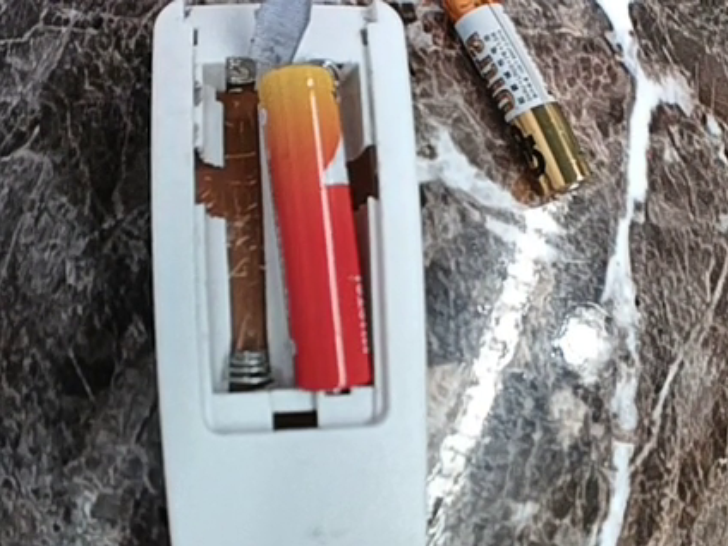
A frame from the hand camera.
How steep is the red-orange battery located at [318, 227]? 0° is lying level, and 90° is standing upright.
3 degrees.
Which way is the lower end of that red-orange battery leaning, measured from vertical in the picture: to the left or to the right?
To the right.
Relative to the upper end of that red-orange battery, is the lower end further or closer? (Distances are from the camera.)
Closer.
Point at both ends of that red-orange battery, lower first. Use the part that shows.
[340, 390] and [293, 65]
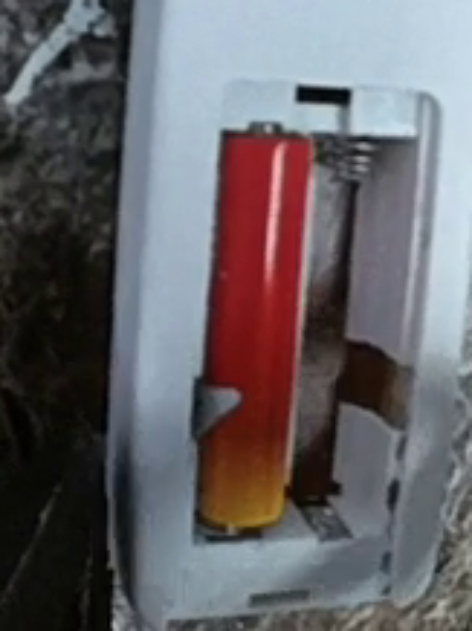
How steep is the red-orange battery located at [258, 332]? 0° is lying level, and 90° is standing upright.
1 degree.
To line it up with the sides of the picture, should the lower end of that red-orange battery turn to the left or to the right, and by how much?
Turn it to the right by 3 degrees.
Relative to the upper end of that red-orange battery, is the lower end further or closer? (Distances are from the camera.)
Further.
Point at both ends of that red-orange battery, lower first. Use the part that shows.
[247, 532] and [269, 131]
